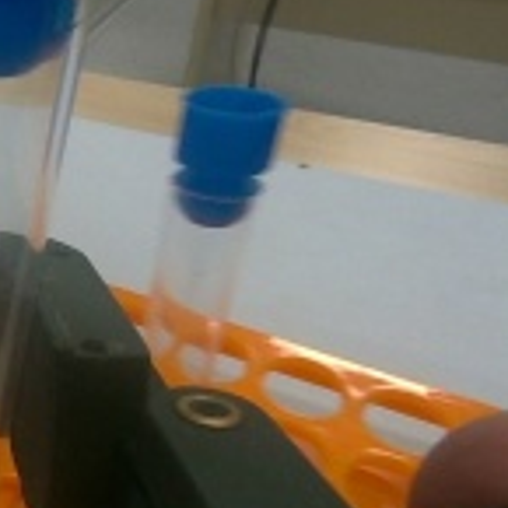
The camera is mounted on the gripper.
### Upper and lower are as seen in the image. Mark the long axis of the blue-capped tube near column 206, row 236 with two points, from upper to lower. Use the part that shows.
column 238, row 88 and column 174, row 377

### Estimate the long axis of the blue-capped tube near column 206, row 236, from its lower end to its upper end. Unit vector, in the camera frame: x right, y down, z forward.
x=0.20, y=-0.83, z=-0.52

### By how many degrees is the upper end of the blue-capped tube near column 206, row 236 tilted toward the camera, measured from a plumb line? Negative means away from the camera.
-3

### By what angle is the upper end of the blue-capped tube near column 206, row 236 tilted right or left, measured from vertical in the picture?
Right by 12 deg.

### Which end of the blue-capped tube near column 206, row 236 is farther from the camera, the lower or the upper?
Lower.

